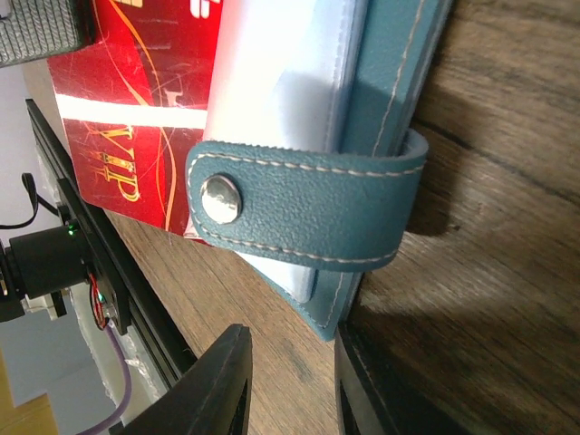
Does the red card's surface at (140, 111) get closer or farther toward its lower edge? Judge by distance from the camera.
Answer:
farther
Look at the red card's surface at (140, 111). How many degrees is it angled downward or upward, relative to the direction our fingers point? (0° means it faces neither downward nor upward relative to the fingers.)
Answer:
downward by 5 degrees
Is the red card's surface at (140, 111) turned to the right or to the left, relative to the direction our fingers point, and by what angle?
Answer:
to the left by 18 degrees
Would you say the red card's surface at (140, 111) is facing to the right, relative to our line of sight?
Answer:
no
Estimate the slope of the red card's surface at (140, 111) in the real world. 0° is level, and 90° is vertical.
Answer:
31 degrees
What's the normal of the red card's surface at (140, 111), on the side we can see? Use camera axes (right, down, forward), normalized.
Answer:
(-0.31, 0.47, -0.82)
